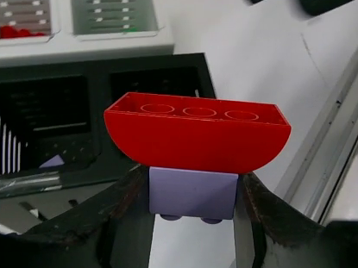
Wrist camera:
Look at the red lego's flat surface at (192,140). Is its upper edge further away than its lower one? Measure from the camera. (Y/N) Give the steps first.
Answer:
Normal (right, down, forward): x=-0.11, y=0.49, z=-0.86
Result: N
